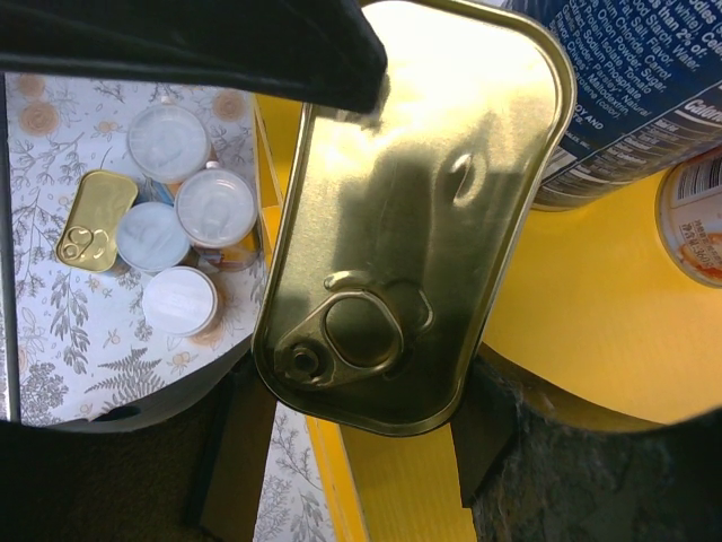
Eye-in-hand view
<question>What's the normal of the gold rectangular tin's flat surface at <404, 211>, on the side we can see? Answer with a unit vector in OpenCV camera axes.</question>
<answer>[-0.10, 0.24, -0.97]</answer>
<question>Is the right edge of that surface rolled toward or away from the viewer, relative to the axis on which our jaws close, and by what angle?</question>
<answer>5° toward the viewer</answer>
